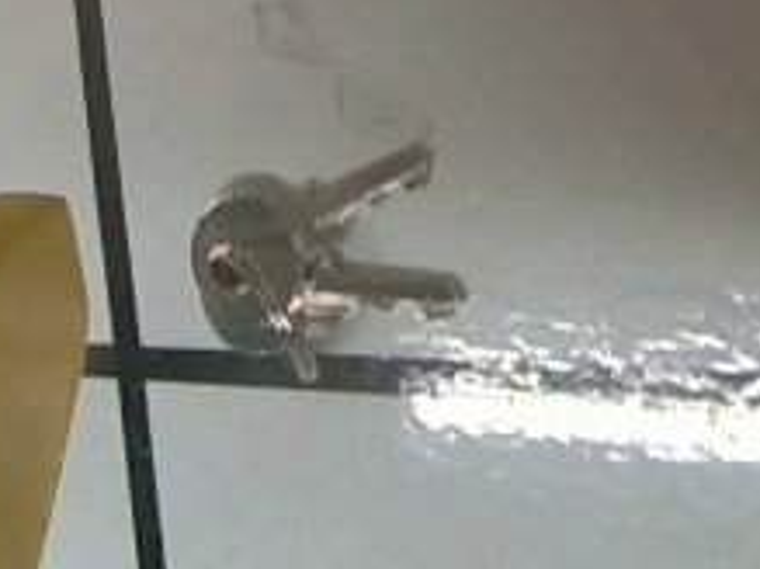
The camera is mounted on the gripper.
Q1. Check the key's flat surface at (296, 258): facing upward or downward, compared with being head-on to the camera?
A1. downward

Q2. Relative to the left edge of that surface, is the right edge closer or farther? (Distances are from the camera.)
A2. closer

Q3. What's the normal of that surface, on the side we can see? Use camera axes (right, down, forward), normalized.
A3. x=-0.47, y=0.30, z=-0.83

